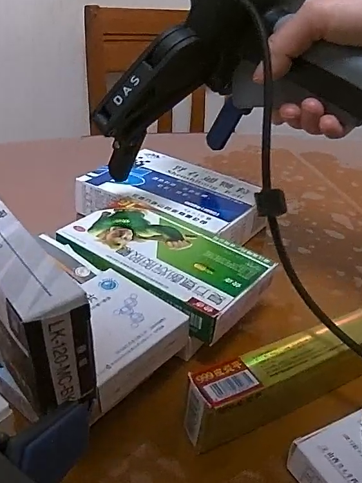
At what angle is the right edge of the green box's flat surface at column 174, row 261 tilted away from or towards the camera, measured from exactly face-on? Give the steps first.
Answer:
Normal (right, down, forward): [0.07, -0.83, -0.55]
Result: 6 deg away from the camera.
